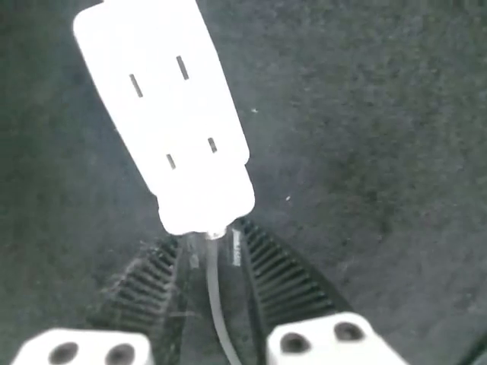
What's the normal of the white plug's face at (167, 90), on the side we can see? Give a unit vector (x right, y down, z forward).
x=0.18, y=0.38, z=-0.91
